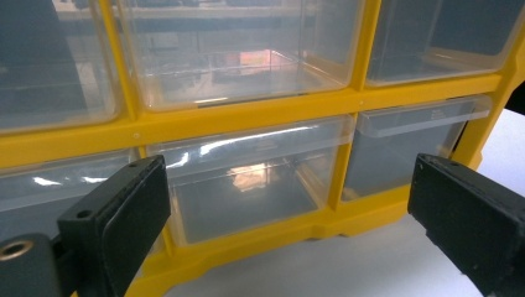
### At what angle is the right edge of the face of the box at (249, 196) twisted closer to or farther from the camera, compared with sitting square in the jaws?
20° farther

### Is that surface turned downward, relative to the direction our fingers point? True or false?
true

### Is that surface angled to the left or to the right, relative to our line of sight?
right

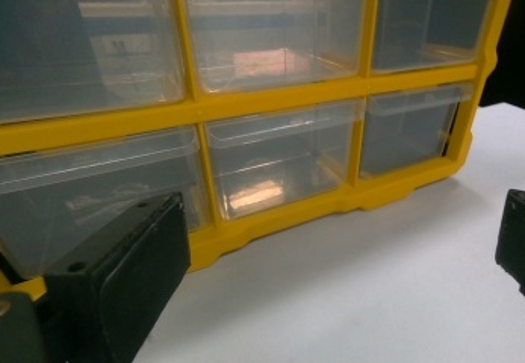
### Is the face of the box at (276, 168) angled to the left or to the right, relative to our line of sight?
right

